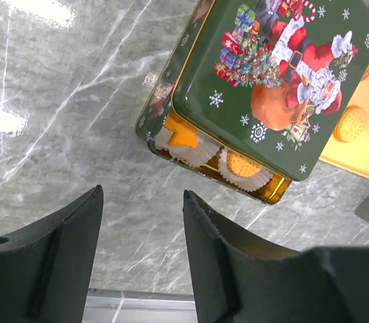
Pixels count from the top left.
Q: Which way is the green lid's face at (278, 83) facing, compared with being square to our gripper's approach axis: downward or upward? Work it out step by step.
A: Normal (right, down, forward): (0.46, 0.25, -0.85)
Fingers: (-0.06, -0.77, 0.64)
Result: Up.
